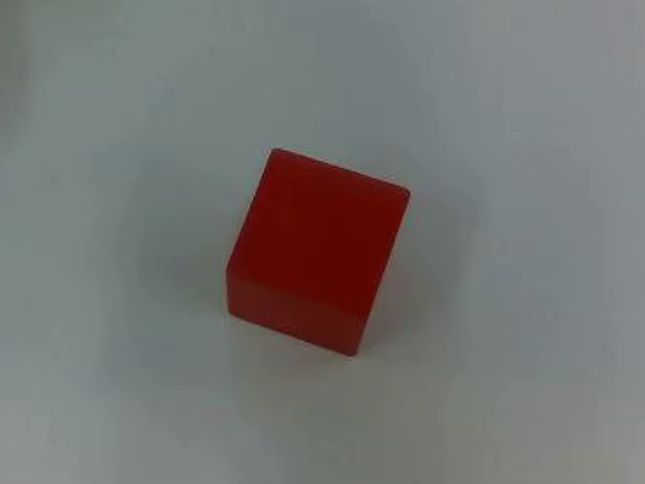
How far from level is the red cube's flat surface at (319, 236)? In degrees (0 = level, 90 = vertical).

2°

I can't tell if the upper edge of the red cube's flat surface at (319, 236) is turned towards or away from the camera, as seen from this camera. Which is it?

away from the camera

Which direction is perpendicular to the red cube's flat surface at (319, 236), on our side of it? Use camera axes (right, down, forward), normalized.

(0.05, -0.37, -0.93)

